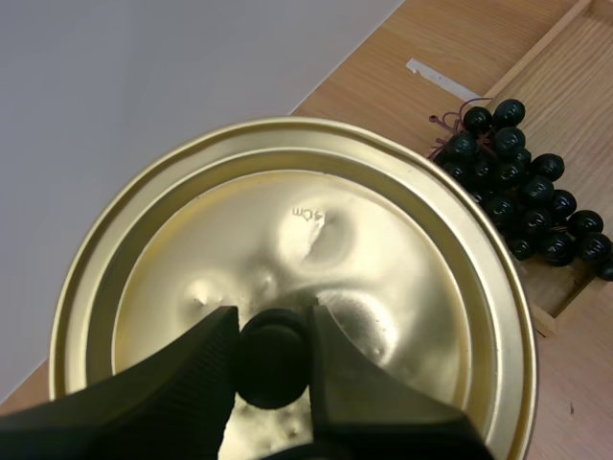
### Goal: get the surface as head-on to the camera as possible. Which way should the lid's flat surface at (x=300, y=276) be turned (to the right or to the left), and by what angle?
turn it 7 degrees to the right

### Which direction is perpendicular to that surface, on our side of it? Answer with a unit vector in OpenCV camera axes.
[-0.11, -0.09, -0.99]

